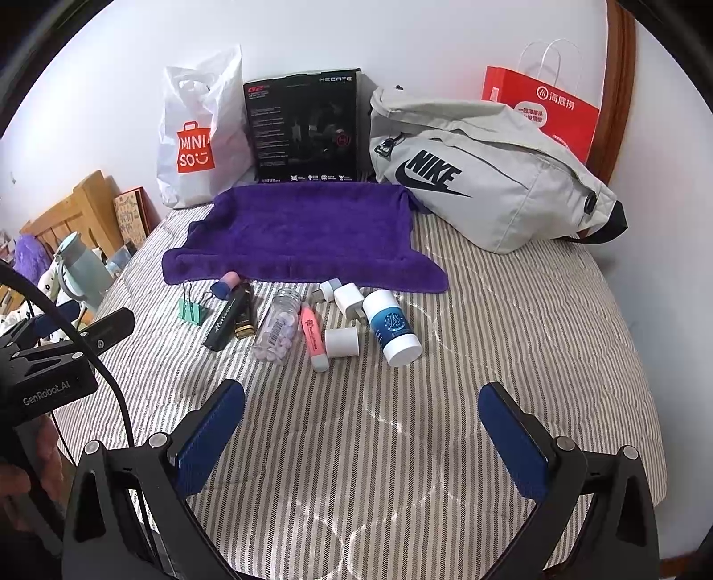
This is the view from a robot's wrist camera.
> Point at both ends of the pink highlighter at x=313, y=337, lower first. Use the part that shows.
x=323, y=371 and x=304, y=302
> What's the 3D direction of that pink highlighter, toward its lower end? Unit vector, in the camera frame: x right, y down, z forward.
(0.31, 0.69, -0.66)
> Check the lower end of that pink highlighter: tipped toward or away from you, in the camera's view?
Toward me
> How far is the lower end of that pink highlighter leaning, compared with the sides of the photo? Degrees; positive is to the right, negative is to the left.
15
